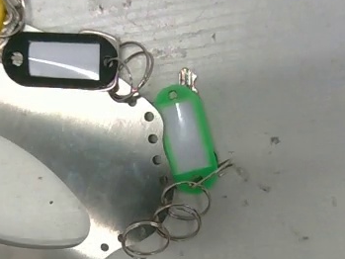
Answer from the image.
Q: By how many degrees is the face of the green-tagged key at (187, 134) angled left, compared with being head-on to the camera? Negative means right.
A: 2
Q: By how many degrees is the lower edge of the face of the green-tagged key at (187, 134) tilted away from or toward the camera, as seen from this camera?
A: away by 5°
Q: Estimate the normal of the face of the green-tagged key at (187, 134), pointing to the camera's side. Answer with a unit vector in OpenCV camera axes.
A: x=-0.07, y=0.08, z=-0.99
